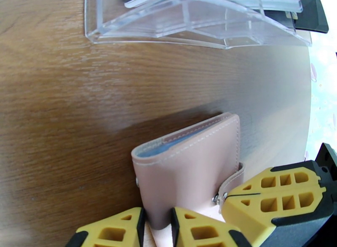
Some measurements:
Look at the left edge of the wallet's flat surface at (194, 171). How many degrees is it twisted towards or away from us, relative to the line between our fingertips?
towards by 34°

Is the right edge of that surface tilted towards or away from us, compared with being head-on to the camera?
away

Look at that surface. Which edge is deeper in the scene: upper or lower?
lower

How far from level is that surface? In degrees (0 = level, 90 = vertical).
2°

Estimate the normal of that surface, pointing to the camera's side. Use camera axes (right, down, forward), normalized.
x=0.60, y=0.14, z=-0.79

